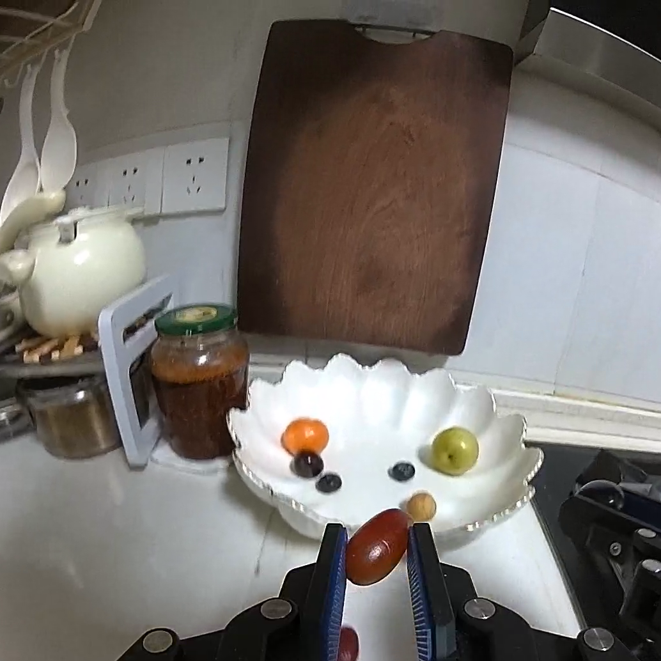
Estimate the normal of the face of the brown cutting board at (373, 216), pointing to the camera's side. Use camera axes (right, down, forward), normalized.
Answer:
x=-0.11, y=0.28, z=-0.95
